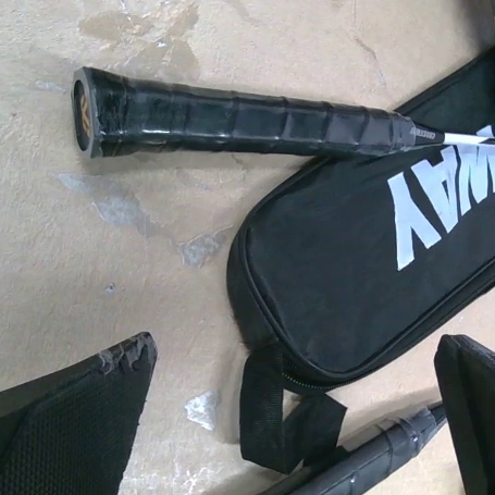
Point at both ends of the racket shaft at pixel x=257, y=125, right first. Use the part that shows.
x=422, y=141 and x=73, y=107
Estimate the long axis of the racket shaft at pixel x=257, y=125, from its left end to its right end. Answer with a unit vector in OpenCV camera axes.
[0.86, -0.09, 0.50]
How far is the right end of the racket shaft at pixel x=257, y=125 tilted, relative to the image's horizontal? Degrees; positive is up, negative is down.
-5
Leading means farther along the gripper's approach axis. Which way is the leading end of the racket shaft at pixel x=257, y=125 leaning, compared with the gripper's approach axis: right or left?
right
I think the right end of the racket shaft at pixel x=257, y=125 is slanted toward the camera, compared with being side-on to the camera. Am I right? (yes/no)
no
